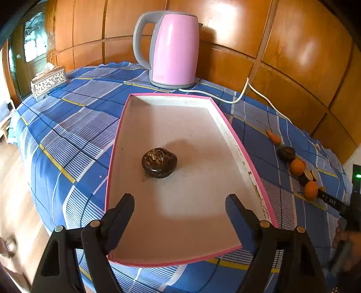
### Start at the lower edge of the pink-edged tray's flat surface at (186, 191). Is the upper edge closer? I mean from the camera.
no

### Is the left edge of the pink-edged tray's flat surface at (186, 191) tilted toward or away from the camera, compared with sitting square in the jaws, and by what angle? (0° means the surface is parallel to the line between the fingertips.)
toward the camera by 7°

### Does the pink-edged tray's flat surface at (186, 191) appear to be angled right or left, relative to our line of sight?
right

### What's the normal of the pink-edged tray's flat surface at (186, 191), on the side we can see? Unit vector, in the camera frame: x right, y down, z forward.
(0.14, -0.69, -0.71)

